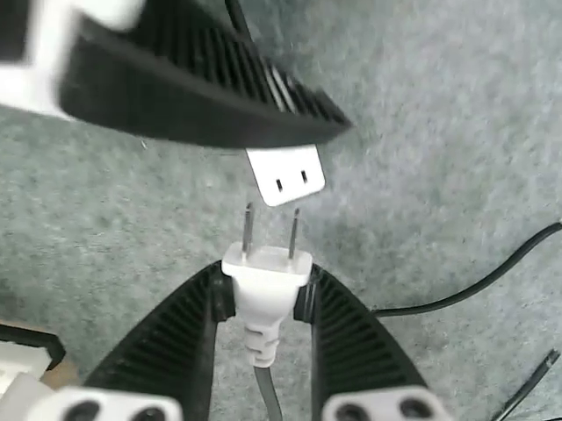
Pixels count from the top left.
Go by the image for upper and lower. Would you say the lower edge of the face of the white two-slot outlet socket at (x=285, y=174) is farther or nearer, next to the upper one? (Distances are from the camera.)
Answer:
farther
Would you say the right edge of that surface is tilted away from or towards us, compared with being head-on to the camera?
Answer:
away
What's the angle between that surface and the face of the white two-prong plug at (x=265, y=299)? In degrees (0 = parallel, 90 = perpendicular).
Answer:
20 degrees
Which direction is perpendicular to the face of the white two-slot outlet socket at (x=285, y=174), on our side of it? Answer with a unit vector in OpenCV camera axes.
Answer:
[0.15, 0.38, -0.91]
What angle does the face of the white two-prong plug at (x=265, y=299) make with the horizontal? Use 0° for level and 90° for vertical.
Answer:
18 degrees
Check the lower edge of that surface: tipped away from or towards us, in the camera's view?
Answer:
away
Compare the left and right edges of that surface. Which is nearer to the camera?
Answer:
right
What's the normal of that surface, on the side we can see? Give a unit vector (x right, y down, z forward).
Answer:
[-0.18, 0.46, -0.87]
